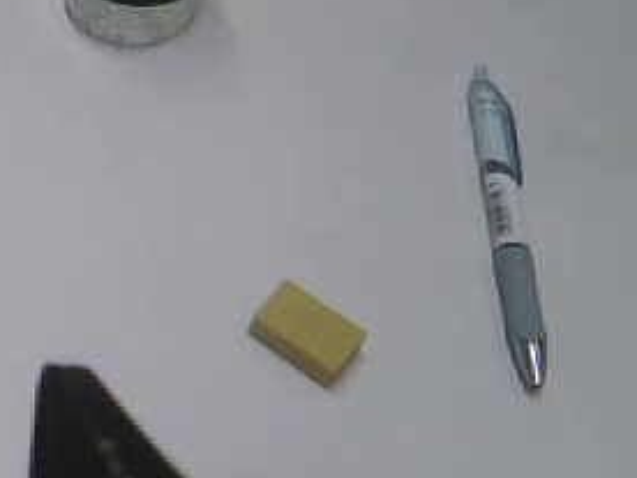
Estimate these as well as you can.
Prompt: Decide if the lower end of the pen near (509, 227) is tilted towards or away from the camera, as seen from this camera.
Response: Towards.

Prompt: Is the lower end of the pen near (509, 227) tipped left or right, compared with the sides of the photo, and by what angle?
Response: 9° right.

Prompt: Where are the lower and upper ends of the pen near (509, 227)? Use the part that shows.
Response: (534, 393) and (485, 66)

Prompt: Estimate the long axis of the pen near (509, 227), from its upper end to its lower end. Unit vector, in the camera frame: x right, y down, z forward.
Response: [0.00, 0.80, -0.61]

